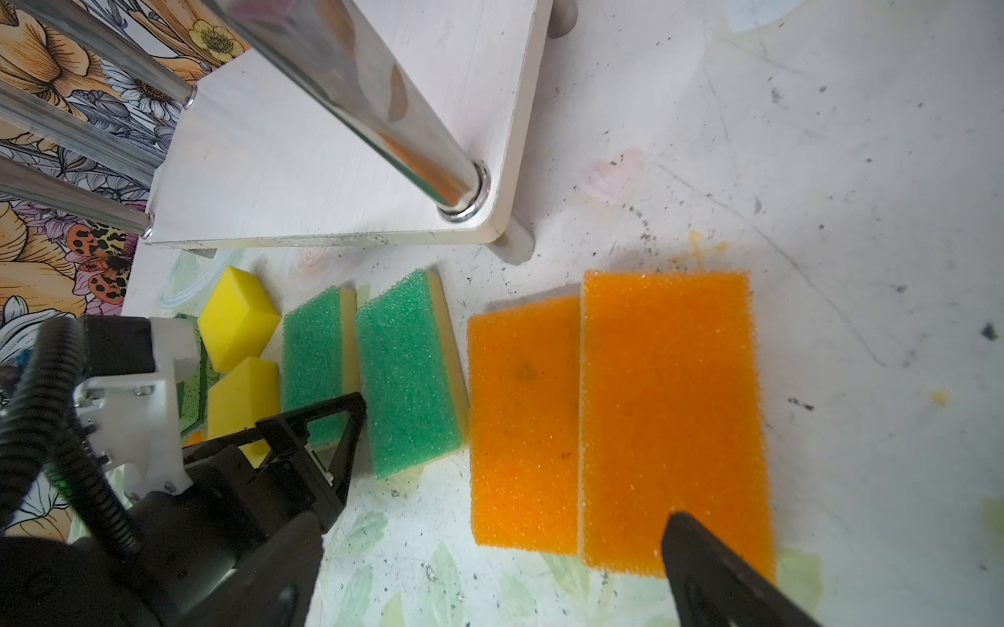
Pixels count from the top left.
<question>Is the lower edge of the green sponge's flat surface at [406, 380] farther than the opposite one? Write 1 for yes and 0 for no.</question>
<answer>0</answer>
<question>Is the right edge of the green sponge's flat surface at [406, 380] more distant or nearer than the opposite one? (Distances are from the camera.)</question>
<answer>Nearer.</answer>
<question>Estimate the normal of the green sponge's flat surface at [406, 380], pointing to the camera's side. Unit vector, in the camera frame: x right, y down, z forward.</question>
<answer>(-0.46, -0.25, -0.85)</answer>
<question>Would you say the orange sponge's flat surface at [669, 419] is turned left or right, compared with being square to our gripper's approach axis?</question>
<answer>Left.</answer>
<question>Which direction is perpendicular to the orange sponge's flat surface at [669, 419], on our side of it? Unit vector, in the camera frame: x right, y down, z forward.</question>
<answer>(-0.21, -0.27, -0.94)</answer>
